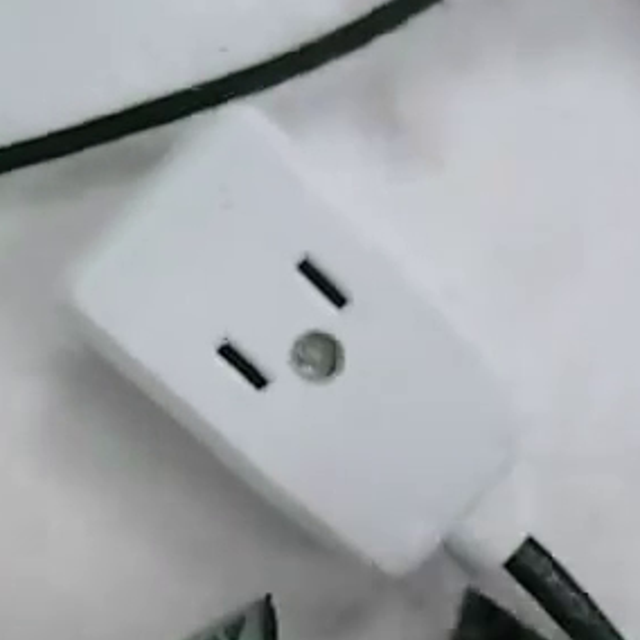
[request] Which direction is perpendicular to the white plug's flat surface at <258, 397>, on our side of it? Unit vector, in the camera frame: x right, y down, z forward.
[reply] [0.07, -0.10, -0.99]
